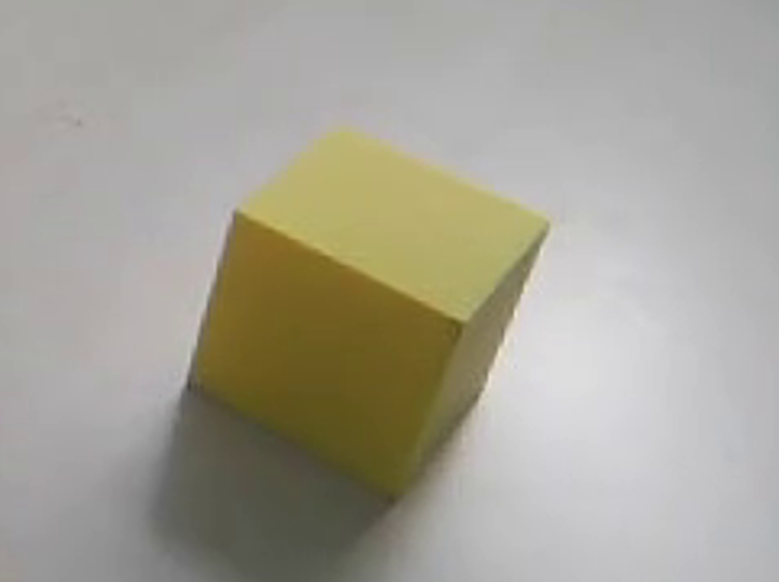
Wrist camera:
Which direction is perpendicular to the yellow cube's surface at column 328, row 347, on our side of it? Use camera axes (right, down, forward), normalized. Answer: (-0.43, 0.48, -0.77)
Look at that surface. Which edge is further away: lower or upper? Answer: lower
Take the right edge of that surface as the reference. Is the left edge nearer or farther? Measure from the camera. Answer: farther
